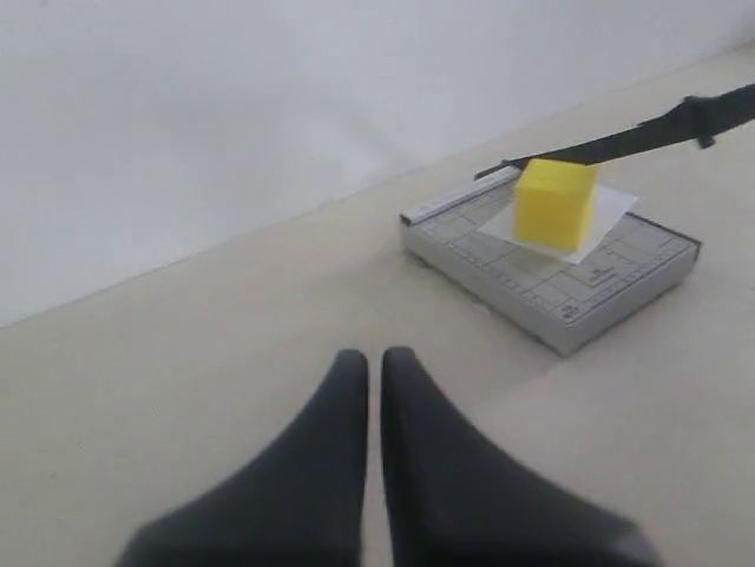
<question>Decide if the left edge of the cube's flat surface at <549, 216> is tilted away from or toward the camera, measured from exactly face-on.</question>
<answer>away</answer>
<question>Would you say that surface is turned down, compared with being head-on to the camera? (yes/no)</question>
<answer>yes</answer>
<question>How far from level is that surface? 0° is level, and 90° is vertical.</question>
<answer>86°</answer>
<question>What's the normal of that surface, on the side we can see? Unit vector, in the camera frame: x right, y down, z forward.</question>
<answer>(-0.57, 0.48, -0.67)</answer>
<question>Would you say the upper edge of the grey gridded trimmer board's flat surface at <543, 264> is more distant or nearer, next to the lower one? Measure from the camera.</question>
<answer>more distant</answer>
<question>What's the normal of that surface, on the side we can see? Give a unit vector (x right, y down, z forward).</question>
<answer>(-0.09, -0.79, -0.61)</answer>
